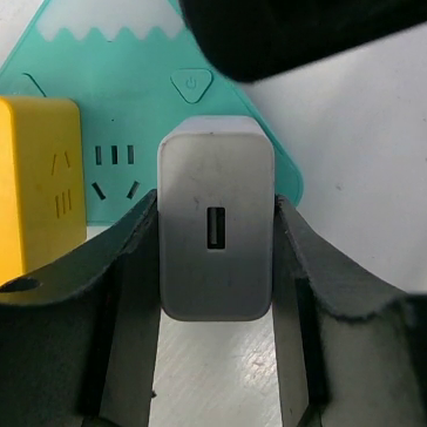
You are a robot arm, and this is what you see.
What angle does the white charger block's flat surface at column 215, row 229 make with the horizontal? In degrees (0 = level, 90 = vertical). 12°
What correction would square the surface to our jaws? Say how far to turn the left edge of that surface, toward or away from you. turn it 3° away from me
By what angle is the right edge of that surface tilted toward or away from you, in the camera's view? 1° toward me
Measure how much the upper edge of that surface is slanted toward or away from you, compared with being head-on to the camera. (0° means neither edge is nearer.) 14° toward me
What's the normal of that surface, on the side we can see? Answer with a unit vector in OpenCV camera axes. [-0.01, 0.20, -0.98]
